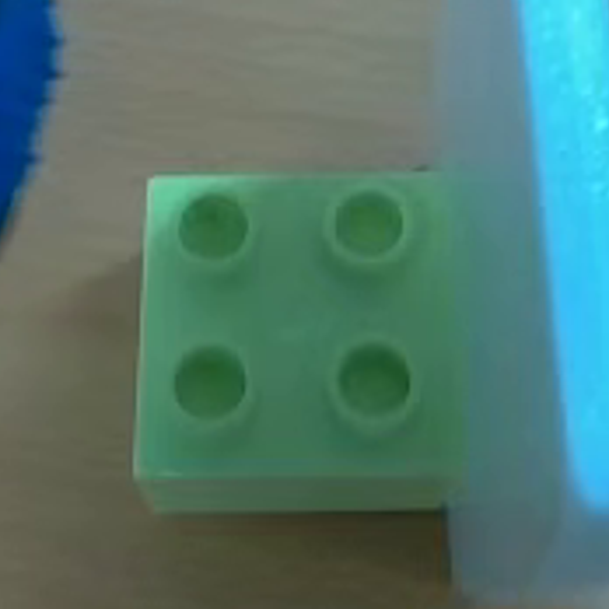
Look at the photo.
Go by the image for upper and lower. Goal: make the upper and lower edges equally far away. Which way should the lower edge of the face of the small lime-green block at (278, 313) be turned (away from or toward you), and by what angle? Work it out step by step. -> Normal (right, down, forward): (-0.05, -0.33, -0.94)
Result: turn it 19 degrees away from me
